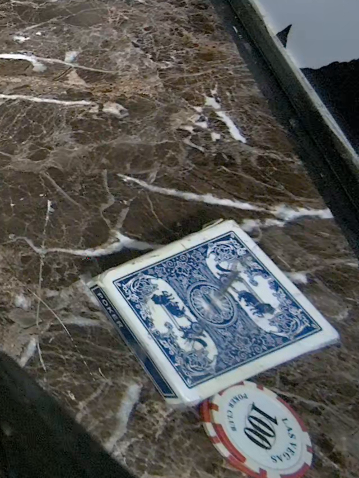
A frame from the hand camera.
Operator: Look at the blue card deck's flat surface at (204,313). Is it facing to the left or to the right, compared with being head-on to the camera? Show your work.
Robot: Normal (right, down, forward): [0.51, -0.35, -0.78]
Result: To the right.
